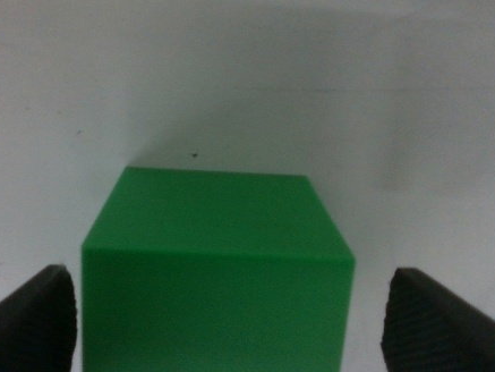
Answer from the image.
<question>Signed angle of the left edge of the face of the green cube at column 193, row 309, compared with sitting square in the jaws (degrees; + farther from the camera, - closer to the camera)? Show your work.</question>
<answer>Normal (right, down, forward): (0.12, 0.29, -0.95)
Line between the fingertips: (1.00, 0.01, 0.08)
Result: -2</answer>
